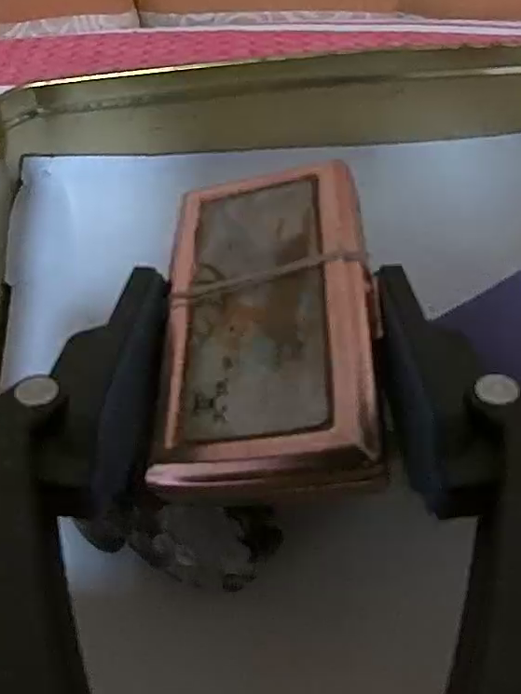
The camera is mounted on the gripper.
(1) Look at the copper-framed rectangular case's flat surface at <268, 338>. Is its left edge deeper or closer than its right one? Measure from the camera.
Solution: Deeper.
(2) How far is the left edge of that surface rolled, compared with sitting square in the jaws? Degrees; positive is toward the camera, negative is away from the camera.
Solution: -12
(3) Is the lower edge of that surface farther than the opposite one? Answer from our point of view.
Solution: No.
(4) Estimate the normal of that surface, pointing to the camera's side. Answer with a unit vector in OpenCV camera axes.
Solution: x=-0.21, y=-0.52, z=-0.83
